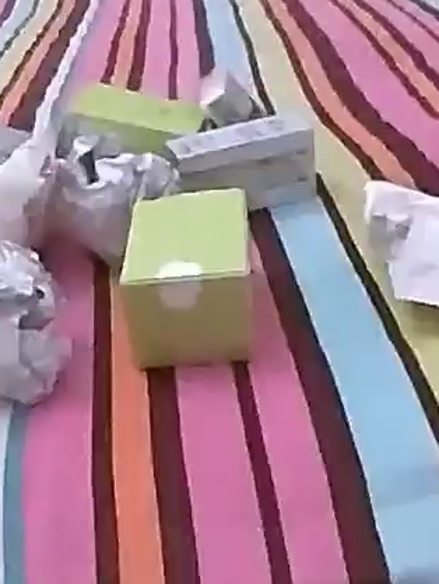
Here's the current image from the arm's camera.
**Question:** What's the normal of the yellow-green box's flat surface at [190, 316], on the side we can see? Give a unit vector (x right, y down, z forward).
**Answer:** x=-0.02, y=0.49, z=-0.87

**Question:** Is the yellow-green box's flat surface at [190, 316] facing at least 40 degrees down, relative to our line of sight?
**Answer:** no

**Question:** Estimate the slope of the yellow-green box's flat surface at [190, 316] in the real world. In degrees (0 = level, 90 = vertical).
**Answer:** 88 degrees

